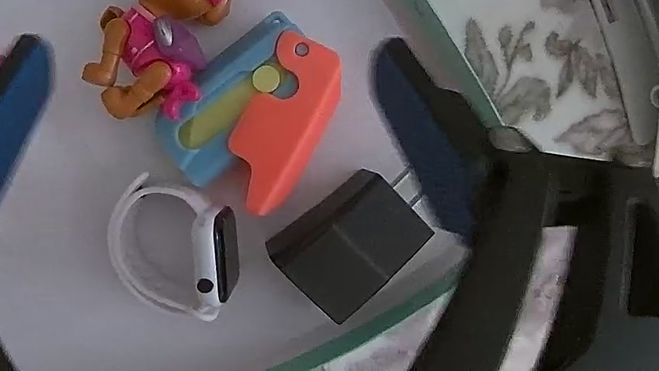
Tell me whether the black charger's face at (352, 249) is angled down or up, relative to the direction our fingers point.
Up.

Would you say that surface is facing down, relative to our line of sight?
Yes.

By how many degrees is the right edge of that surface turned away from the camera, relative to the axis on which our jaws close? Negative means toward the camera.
-2

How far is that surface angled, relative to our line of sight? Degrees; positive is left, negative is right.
-16

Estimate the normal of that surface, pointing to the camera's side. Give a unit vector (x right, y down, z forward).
[0.21, 0.09, -0.97]

